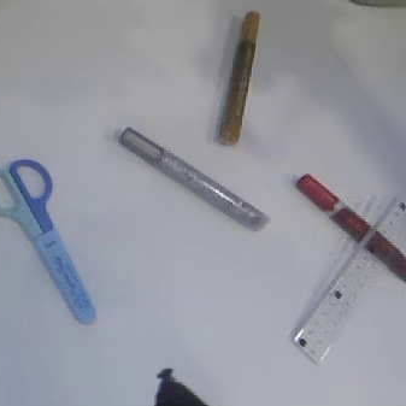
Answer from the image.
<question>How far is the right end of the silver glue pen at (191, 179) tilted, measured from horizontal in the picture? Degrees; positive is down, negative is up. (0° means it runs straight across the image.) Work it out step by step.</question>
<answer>Ends: right (263, 227); left (122, 133)
Result: 34</answer>
